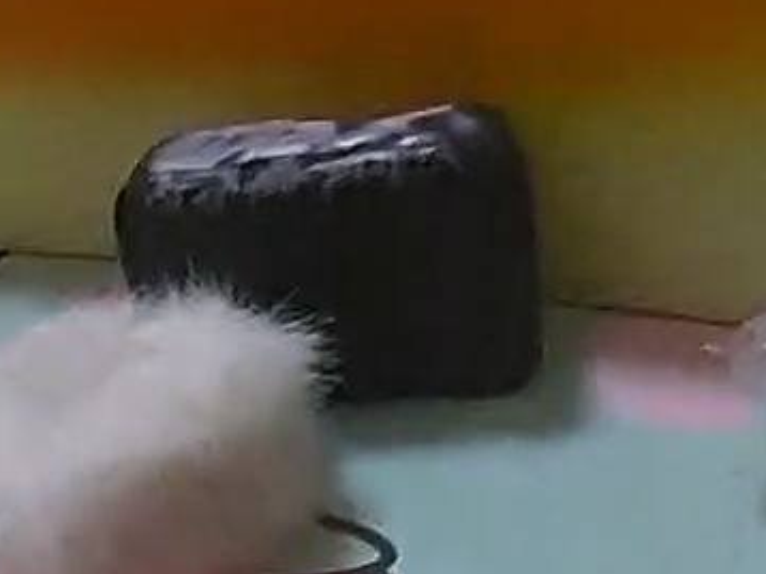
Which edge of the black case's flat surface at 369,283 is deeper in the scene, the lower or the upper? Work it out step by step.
Normal (right, down, forward): x=-0.09, y=0.50, z=-0.86
Result: The lower edge.
